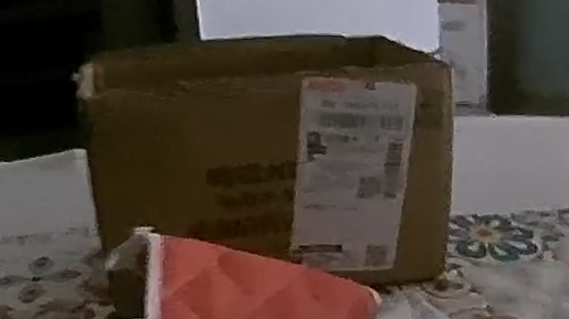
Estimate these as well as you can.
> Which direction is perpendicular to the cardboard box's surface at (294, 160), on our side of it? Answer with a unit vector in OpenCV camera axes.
(0.23, 0.30, -0.93)
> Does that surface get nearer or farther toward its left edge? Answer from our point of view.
nearer
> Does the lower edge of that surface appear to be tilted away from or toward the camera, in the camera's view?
away from the camera
